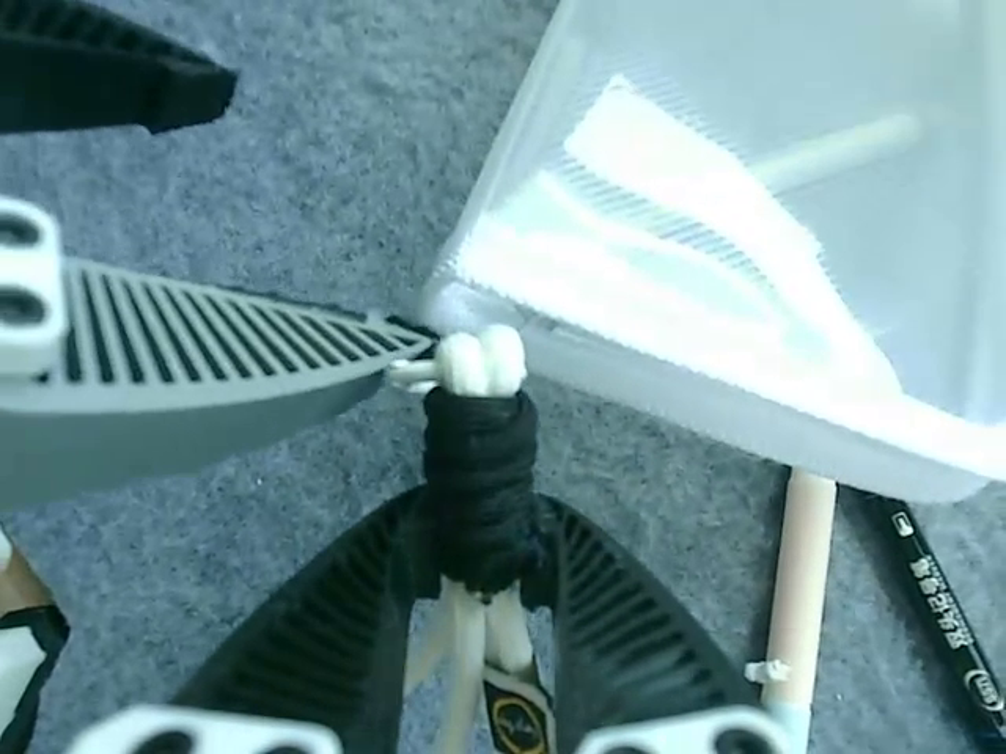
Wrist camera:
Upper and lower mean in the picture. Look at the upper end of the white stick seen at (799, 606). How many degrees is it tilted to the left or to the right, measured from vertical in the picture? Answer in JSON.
{"direction": "right", "degrees": 6}
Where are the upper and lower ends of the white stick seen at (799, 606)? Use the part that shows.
(813, 472) and (784, 750)
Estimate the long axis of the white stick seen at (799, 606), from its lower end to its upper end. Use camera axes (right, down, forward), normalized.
(0.19, -0.96, 0.19)
